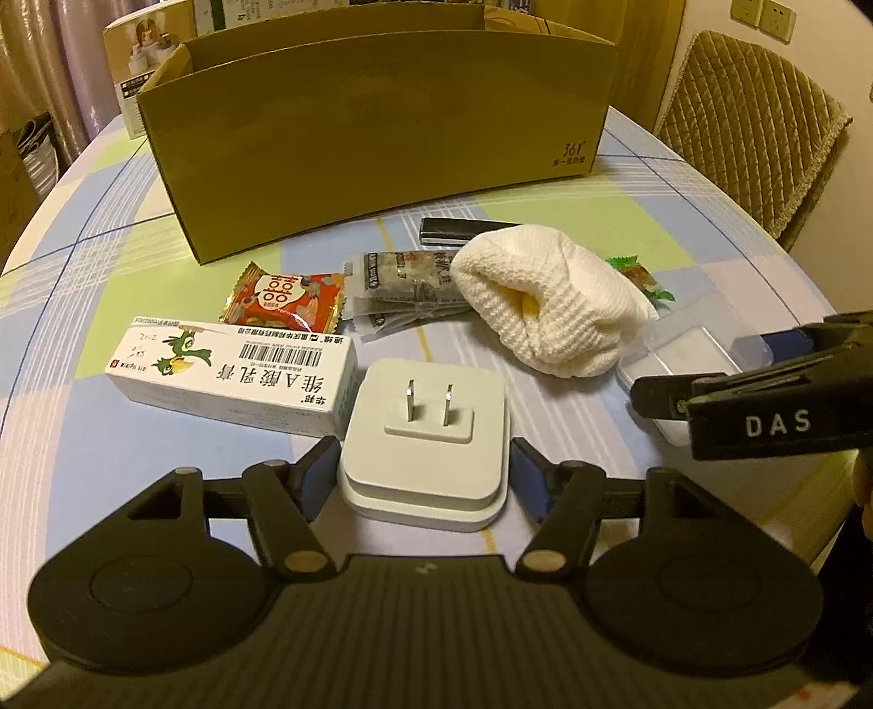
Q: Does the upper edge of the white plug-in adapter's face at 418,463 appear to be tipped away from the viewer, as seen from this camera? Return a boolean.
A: true
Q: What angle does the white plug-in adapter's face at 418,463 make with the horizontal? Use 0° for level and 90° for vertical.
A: 3°
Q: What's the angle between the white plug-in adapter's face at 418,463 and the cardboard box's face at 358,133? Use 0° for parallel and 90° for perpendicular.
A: 86°
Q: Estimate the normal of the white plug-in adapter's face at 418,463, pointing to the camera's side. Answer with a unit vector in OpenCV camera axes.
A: [0.04, -0.63, -0.77]
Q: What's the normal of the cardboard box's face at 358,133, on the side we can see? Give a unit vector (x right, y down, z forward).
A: [0.41, 0.76, -0.50]
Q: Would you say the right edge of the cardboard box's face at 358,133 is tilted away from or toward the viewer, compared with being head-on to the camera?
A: away
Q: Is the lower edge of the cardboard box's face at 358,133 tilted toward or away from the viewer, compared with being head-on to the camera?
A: away
